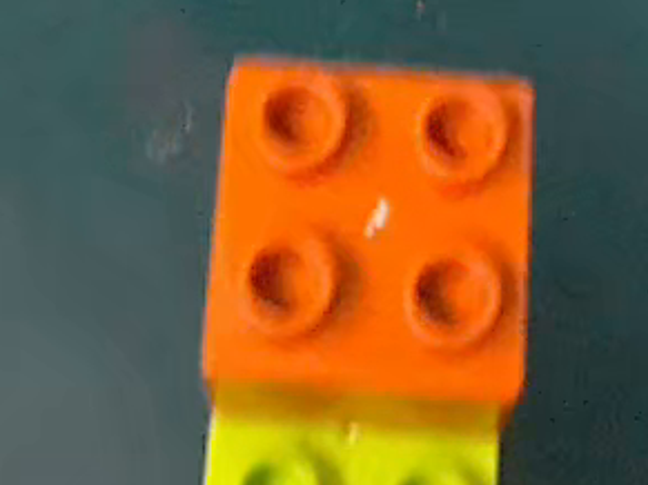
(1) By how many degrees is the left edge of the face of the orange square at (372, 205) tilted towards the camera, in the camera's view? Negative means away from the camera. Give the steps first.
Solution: Normal (right, down, forward): x=0.06, y=-0.29, z=-0.96
Result: 6
